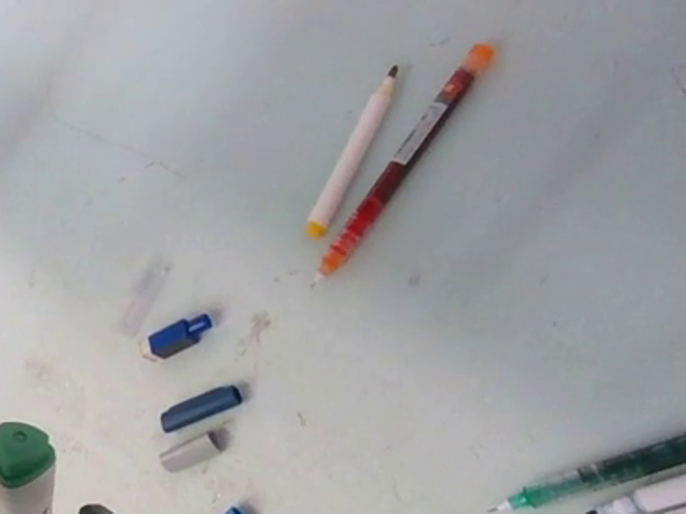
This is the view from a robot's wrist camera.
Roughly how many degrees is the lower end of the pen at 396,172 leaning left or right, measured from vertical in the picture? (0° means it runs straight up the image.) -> left by 35°
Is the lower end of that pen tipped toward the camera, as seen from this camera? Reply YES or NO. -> YES
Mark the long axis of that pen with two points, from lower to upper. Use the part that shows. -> 319,282 and 487,44
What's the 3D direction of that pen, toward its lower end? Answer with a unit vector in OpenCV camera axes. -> [-0.52, 0.84, -0.15]
